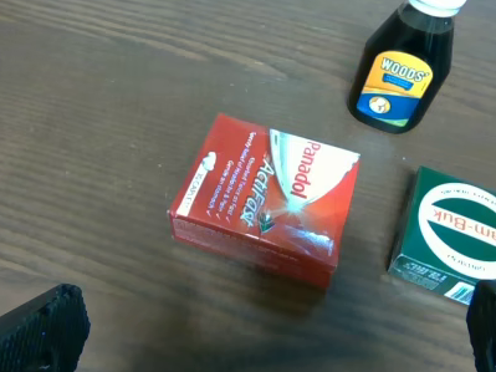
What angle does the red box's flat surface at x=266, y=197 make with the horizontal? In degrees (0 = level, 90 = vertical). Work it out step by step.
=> Normal (right, down, forward): (0.04, -0.50, -0.86)
Up: (0.05, -0.54, -0.84)
Result: 2 degrees.
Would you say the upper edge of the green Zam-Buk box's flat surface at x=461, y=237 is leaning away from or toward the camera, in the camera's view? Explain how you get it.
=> Normal (right, down, forward): (0.02, -0.53, -0.85)
Result: Away.
